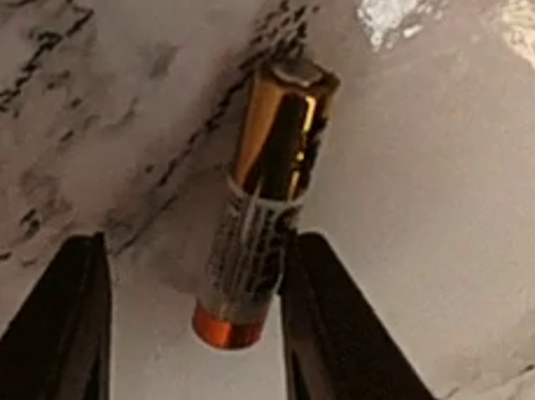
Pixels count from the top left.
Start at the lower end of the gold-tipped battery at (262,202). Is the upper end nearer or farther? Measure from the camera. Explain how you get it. Ends: upper (300,54); lower (220,348)
Axis, lower to upper (right, down, forward): x=0.21, y=-0.81, z=-0.55
Result: nearer
